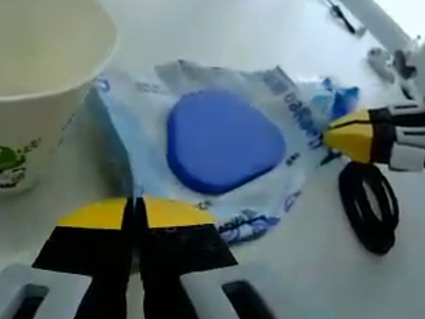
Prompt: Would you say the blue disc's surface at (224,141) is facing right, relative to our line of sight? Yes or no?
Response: Yes

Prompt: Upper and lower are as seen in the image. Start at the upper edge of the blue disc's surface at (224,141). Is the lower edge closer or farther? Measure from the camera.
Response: Closer

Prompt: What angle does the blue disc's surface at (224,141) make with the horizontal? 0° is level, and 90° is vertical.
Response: 2 degrees

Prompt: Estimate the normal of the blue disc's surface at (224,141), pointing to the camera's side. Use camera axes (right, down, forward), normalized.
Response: x=0.56, y=-0.46, z=-0.69

